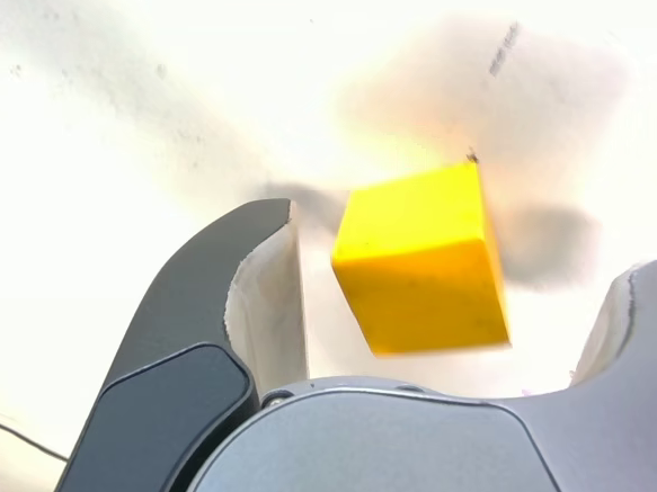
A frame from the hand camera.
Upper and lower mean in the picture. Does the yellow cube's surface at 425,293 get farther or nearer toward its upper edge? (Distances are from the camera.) Nearer.
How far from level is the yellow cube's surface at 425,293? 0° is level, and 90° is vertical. 3 deg.
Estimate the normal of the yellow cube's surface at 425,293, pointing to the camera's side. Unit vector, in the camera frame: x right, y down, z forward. [-0.21, 0.56, -0.80]
